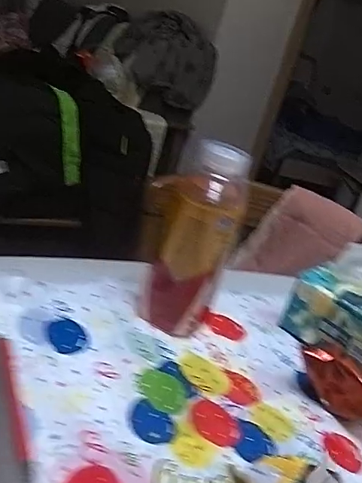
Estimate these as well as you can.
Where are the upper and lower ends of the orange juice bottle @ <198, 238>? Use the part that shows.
<229, 145> and <166, 332>
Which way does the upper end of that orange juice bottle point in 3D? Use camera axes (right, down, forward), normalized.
[0.30, -0.91, -0.29]
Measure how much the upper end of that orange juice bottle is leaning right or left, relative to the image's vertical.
Right by 19 degrees.
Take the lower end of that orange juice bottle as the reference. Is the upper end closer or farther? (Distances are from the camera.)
Closer.
